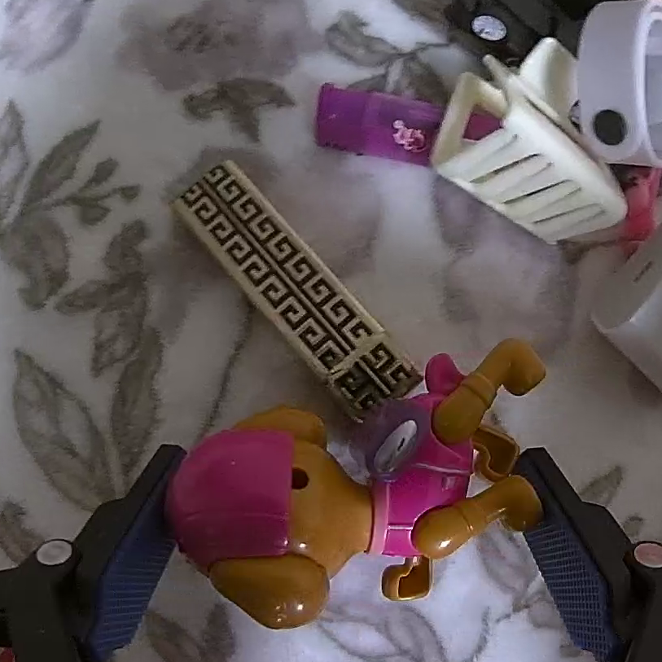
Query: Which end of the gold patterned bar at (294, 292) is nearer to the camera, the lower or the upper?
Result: Lower.
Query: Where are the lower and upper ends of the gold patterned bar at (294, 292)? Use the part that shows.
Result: (392, 405) and (198, 178)
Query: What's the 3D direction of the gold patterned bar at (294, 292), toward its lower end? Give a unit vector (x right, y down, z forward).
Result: [0.65, 0.75, -0.10]
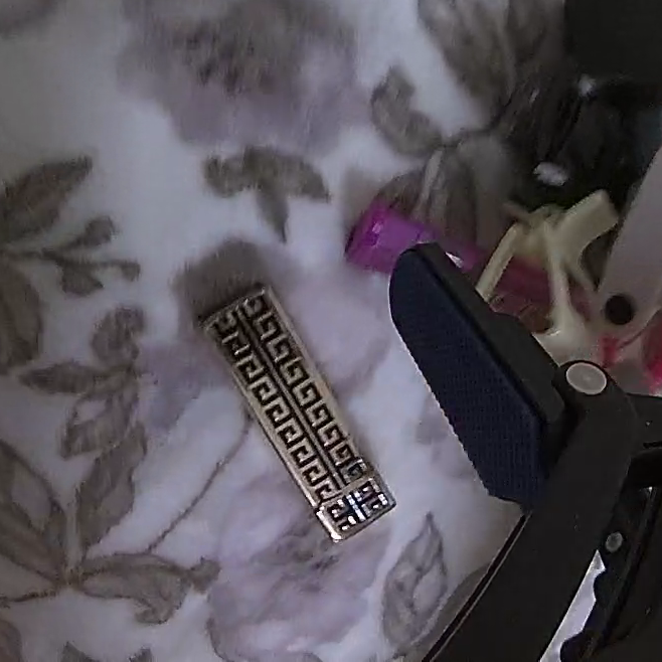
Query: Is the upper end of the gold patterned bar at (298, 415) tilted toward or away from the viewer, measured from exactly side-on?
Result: Toward.
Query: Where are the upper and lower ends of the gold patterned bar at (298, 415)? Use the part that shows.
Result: (233, 299) and (363, 529)
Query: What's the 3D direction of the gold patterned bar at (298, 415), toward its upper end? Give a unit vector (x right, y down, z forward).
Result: [-0.45, -0.83, -0.33]
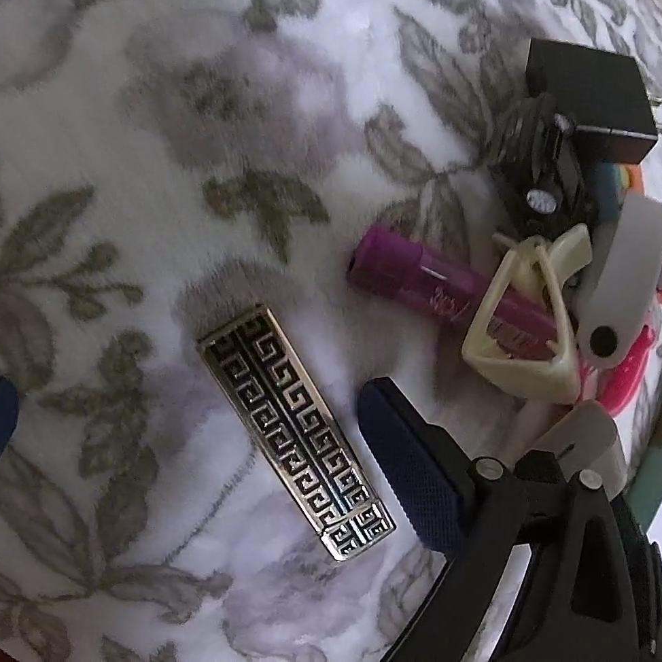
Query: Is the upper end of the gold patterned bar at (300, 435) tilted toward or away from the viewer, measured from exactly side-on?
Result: Toward.
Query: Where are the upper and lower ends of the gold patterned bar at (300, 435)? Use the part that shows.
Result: (232, 319) and (365, 549)
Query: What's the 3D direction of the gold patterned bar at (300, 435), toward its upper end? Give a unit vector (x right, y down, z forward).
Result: [-0.48, -0.85, -0.24]
